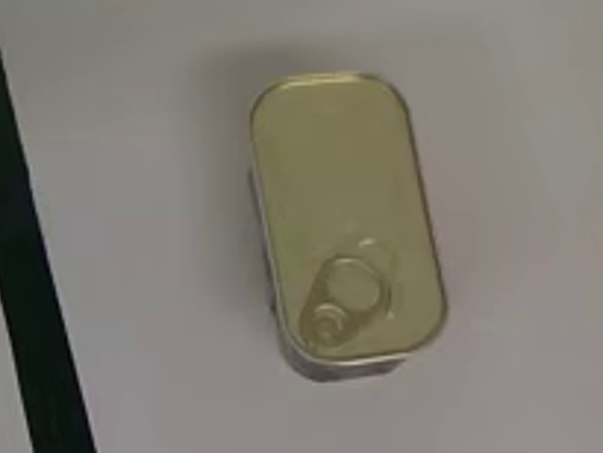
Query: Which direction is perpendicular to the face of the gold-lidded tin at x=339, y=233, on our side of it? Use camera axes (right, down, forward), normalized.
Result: x=0.07, y=-0.27, z=-0.96
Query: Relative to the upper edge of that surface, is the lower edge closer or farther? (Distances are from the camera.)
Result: closer
